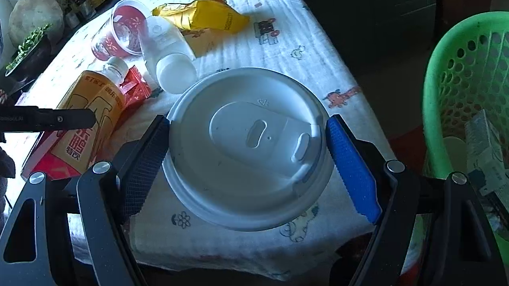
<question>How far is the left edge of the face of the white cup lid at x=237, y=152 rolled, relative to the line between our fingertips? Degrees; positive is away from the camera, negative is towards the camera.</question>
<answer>-1</answer>
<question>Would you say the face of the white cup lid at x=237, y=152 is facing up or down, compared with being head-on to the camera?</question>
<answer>Up.</answer>
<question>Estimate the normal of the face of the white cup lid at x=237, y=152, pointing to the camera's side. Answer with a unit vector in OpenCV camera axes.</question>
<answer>[0.04, -0.28, -0.96]</answer>
